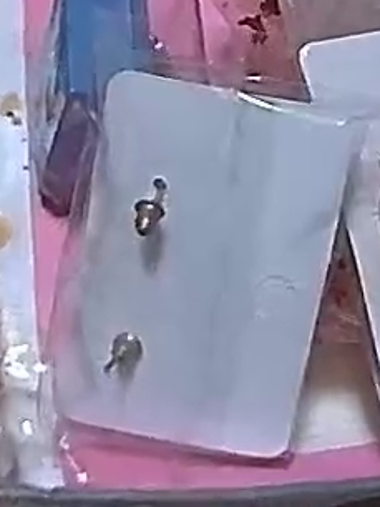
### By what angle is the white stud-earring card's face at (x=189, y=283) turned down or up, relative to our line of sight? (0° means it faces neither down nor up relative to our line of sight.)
Down by 20°

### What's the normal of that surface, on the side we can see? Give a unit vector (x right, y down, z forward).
x=-0.10, y=0.32, z=-0.94

